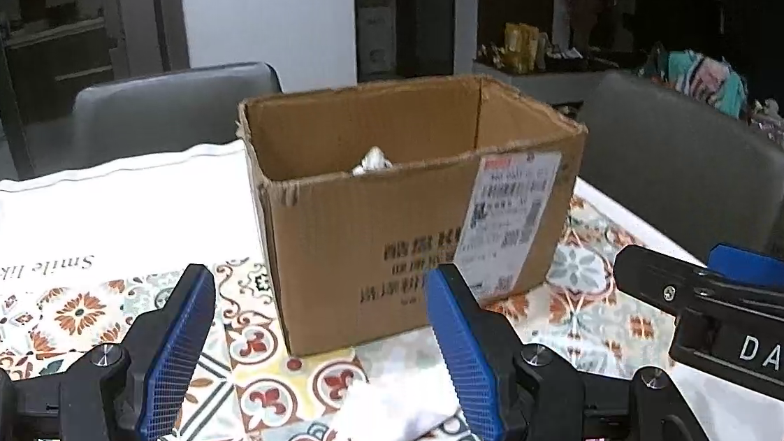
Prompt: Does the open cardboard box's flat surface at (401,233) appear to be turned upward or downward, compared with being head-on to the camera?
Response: Down

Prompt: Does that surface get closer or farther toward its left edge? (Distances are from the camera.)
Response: Closer

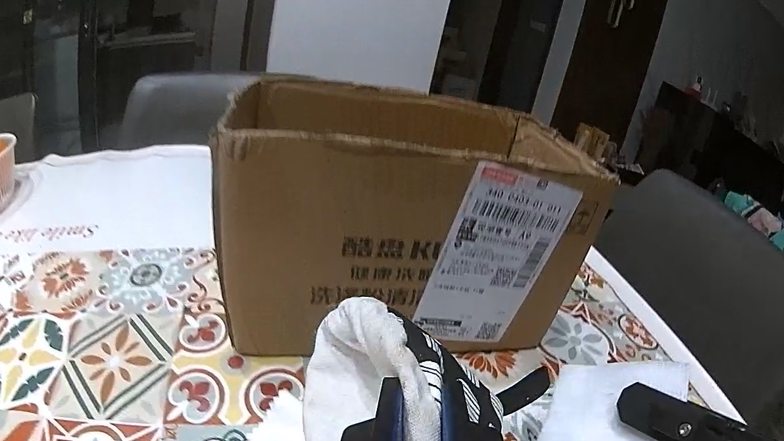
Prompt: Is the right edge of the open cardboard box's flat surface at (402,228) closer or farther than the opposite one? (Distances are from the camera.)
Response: Farther

